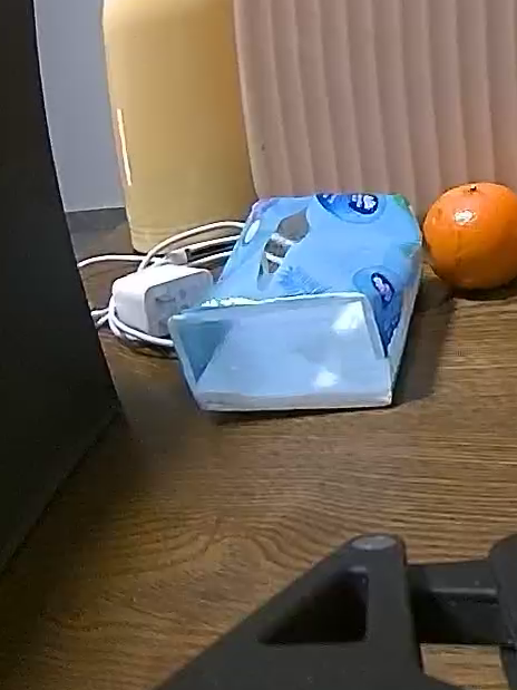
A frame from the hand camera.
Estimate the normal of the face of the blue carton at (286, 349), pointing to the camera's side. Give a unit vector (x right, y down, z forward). x=-0.31, y=0.44, z=-0.84
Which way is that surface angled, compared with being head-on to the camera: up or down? Down
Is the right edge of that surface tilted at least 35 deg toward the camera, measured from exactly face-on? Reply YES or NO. NO
